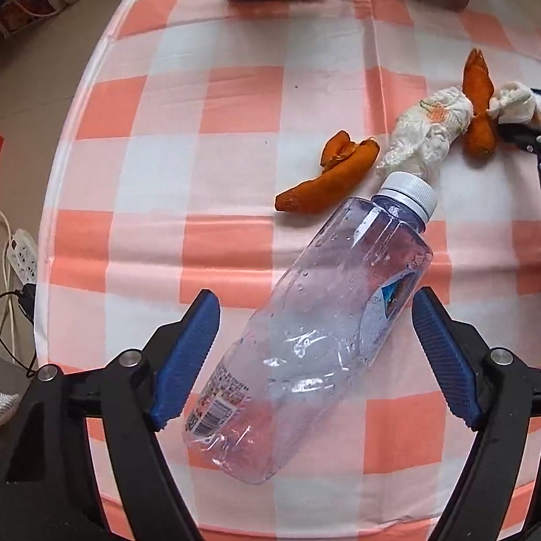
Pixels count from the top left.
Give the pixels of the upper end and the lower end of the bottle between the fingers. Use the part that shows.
(419, 178) and (214, 465)
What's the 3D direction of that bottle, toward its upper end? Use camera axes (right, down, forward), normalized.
[0.59, -0.81, 0.01]
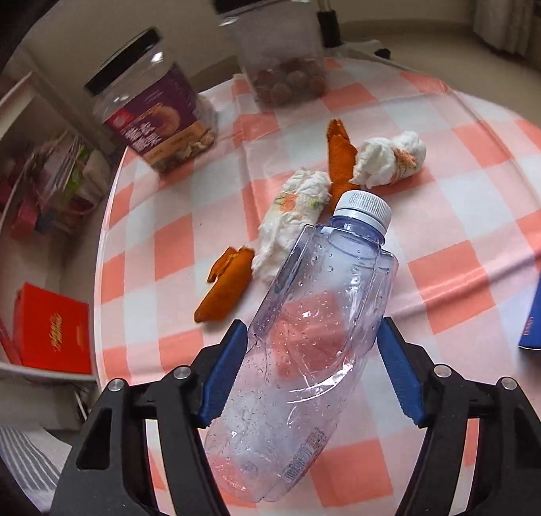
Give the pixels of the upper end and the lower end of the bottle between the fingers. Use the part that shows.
(366, 191) and (240, 498)
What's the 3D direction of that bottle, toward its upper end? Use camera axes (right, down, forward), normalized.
[0.39, -0.91, 0.13]
